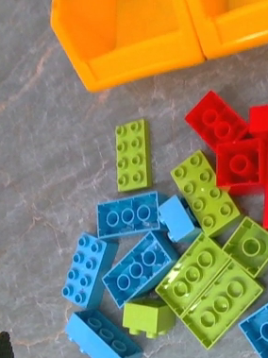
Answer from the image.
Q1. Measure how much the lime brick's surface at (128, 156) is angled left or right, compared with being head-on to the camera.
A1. 36 degrees left

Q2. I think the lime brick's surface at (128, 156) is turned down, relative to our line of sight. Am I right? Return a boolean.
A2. false

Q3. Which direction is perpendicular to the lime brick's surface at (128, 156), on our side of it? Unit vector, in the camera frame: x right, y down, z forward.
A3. x=-0.56, y=-0.20, z=-0.81

